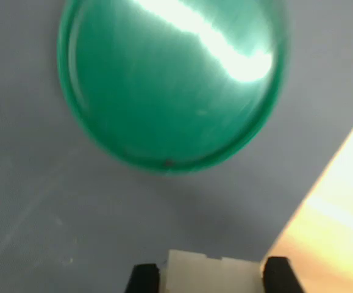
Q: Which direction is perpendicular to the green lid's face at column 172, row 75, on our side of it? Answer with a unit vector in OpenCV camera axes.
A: [0.00, 0.32, -0.95]
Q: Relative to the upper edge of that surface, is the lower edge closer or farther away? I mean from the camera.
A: farther away
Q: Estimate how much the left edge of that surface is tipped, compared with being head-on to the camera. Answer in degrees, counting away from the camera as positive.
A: 0
